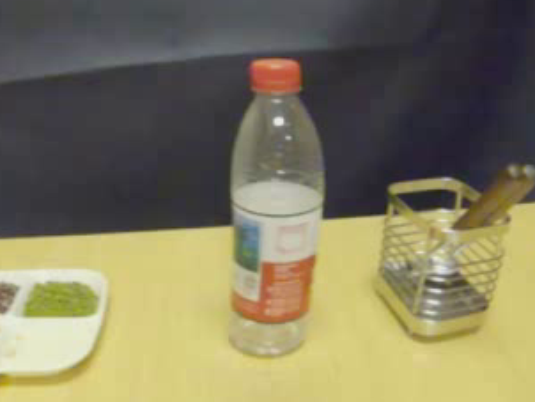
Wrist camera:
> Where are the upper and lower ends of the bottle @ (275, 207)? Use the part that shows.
(272, 59) and (261, 355)
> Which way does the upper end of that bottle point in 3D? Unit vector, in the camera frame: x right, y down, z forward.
[0.03, -0.97, -0.24]
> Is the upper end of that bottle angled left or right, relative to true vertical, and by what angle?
2° right
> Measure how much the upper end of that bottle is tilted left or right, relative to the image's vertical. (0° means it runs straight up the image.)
2° right
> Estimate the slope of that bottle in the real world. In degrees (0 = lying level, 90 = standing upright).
83°
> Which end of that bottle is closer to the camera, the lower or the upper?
upper
